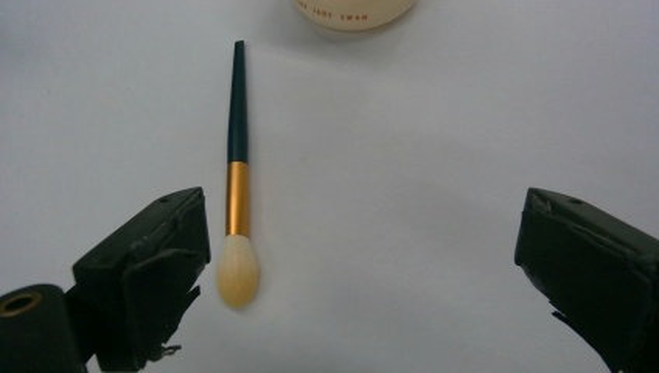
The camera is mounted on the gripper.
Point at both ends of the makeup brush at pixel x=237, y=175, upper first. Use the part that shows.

x=238, y=40 and x=237, y=307

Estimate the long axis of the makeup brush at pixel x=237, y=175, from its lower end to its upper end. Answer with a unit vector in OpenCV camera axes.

[-0.09, -0.93, 0.36]

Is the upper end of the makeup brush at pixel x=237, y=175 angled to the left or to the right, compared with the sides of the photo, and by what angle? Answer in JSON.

{"direction": "none", "degrees": 0}

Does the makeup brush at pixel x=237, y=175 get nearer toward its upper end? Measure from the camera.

No.

